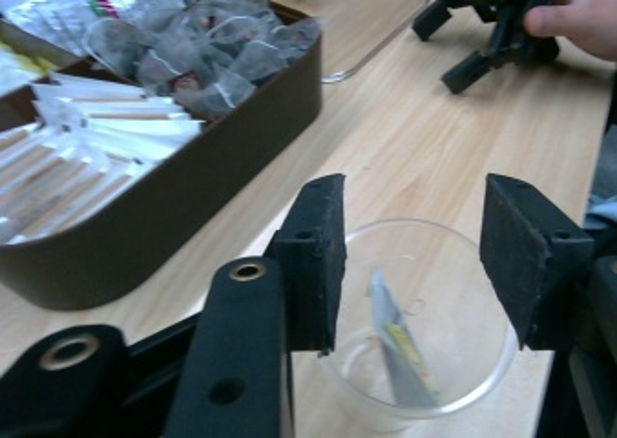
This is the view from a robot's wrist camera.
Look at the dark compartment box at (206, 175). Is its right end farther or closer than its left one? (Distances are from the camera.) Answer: farther
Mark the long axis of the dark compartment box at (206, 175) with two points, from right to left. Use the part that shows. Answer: (336, 65) and (44, 312)
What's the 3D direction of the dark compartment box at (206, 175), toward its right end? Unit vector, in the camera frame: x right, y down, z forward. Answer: [0.57, -0.68, 0.47]
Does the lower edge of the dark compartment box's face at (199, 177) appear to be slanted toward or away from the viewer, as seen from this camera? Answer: away
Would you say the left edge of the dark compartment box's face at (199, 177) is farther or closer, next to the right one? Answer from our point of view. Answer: closer
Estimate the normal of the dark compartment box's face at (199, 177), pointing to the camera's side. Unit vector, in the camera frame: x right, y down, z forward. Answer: [0.82, 0.46, -0.34]
